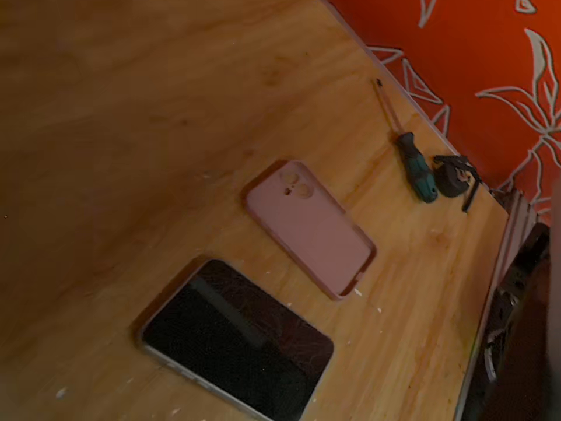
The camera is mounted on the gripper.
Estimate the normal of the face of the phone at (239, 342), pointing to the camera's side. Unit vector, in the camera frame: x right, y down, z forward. [0.47, -0.35, -0.81]
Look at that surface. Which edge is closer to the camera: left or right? left
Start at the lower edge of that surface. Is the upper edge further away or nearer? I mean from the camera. further away
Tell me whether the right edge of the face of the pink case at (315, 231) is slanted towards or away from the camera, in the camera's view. away
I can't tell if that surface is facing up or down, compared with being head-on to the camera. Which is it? up
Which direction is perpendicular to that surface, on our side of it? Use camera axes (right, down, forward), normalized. [0.48, -0.36, -0.80]
